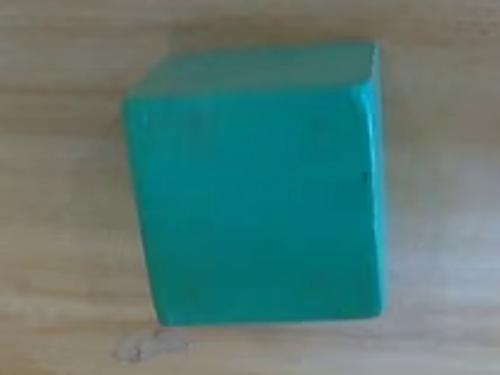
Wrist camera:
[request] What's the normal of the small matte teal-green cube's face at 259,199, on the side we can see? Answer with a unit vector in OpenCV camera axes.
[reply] [-0.14, 0.30, -0.94]
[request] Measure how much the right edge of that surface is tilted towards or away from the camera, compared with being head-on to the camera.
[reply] towards the camera by 8°
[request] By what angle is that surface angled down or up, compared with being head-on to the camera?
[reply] down by 18°
